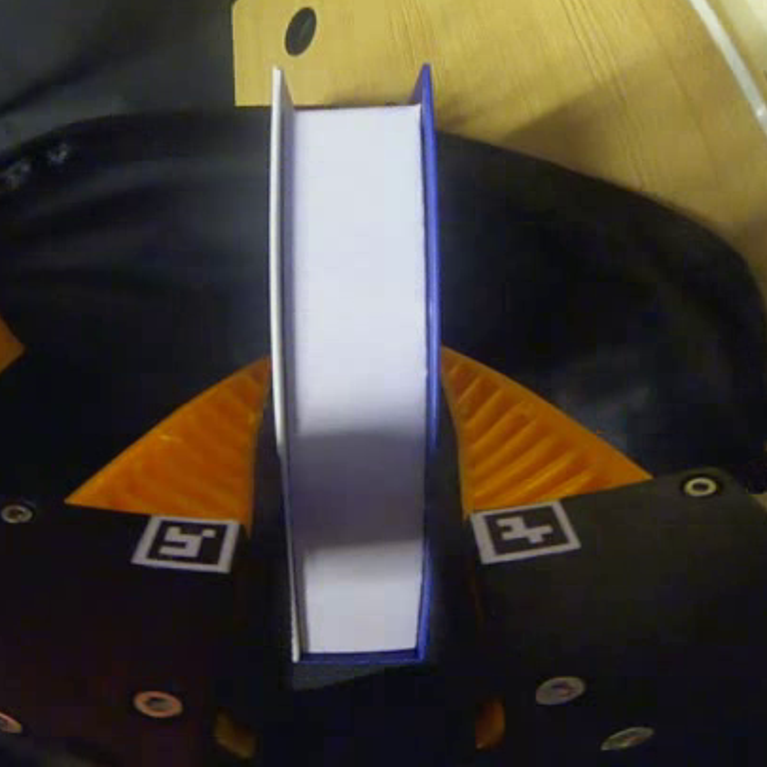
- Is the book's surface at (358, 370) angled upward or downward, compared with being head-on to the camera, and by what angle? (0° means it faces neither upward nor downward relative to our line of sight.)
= 9 degrees down.
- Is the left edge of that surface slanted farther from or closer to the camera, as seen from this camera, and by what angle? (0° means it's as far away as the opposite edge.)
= 3 degrees closer.
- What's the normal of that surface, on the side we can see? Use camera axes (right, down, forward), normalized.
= x=0.09, y=0.18, z=-0.98
